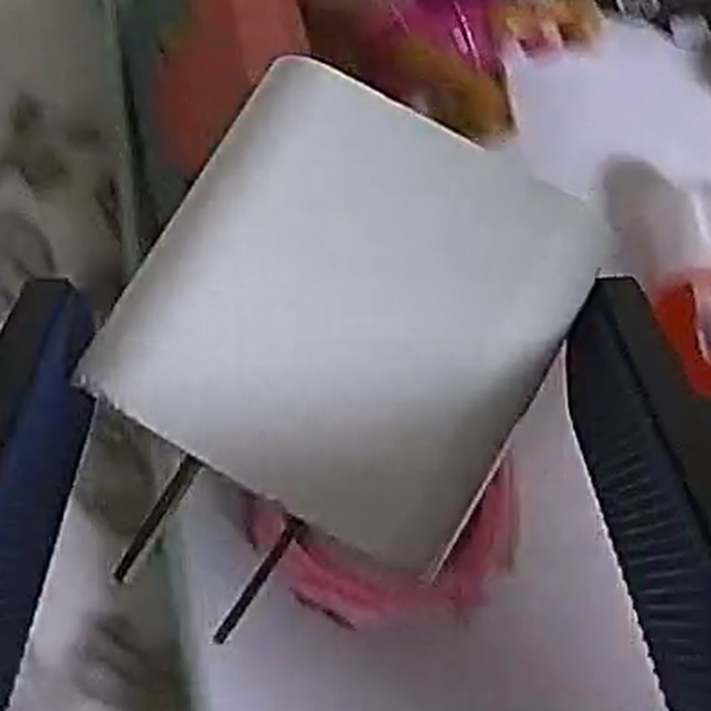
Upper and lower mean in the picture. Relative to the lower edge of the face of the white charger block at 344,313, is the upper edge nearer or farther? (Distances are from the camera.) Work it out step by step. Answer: Normal (right, down, forward): (0.01, -0.16, -0.99)
Result: Farther.
